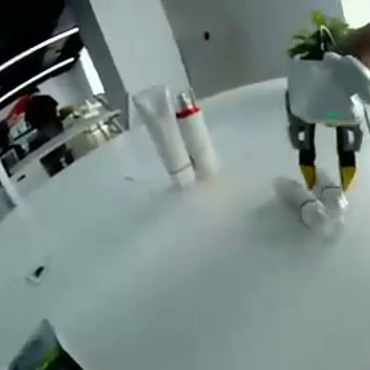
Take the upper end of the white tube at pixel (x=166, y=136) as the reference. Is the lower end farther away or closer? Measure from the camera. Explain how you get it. Ends: lower (x=186, y=184); upper (x=147, y=88)
Axis, upper to lower (right, down, forward): x=0.33, y=0.85, z=0.40
Result: farther away
